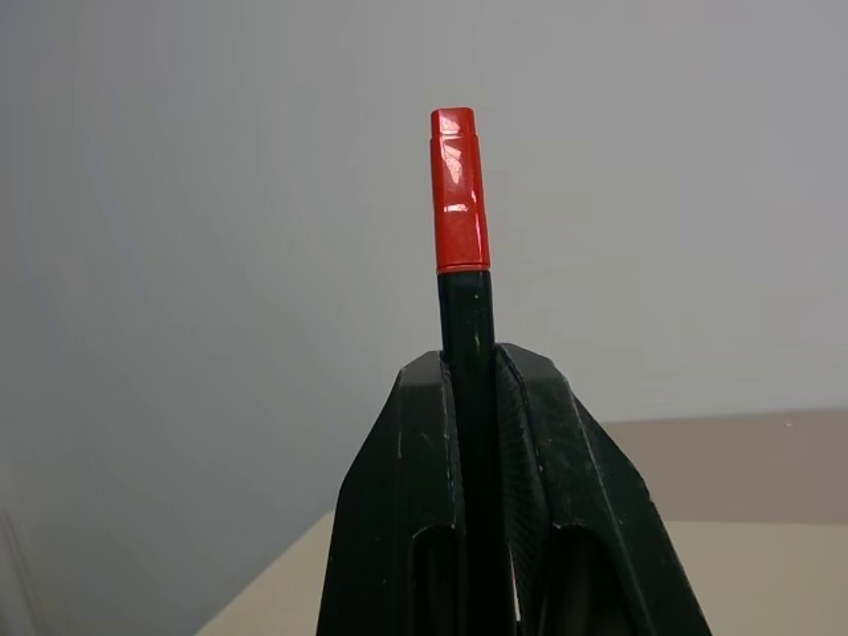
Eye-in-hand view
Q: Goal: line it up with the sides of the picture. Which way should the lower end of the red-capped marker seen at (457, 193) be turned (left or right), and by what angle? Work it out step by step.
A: Ends: lower (462, 273); upper (453, 108)
Result: Turn it 3° left.
